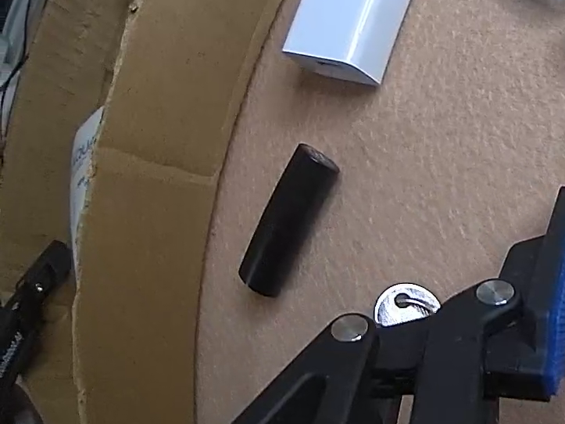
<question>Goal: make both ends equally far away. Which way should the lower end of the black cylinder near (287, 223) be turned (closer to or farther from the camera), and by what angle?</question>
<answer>Turn it 20° closer to the camera.</answer>
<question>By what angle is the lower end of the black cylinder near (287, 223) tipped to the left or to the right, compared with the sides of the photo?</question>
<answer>23° to the left.</answer>
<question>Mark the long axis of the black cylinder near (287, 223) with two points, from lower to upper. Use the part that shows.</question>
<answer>(259, 295) and (320, 152)</answer>
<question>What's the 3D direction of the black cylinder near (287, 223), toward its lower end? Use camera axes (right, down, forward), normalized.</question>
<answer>[-0.43, 0.84, 0.32]</answer>
